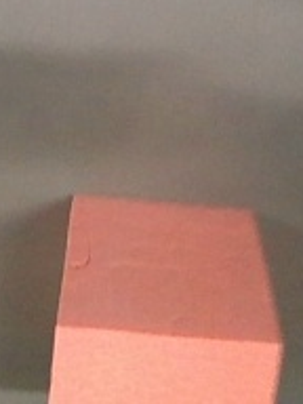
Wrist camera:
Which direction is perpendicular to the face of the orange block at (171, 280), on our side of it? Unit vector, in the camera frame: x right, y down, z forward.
[0.14, -0.86, -0.50]
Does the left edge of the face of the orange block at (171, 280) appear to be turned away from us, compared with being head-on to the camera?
Nope.
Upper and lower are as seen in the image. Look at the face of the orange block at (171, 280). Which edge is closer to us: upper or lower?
The lower edge.
